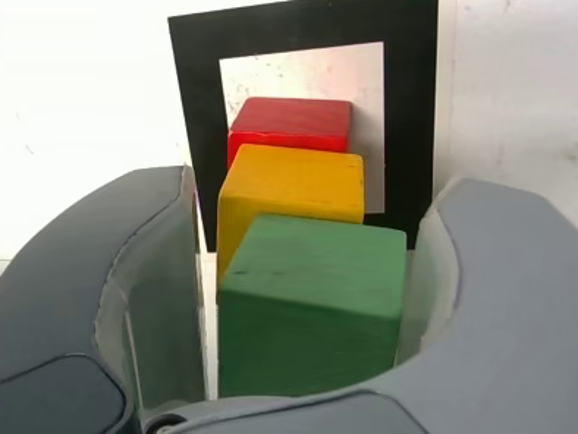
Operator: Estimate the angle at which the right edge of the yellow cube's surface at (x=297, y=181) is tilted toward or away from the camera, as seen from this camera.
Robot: Away from the camera by 4°
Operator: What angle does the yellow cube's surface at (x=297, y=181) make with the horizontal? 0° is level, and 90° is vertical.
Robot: 88°
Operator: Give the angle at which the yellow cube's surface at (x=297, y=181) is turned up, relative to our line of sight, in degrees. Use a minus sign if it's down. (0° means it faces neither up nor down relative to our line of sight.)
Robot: 63
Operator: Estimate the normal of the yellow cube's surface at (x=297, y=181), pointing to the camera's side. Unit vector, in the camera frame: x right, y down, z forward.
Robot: x=0.03, y=-0.86, z=-0.51
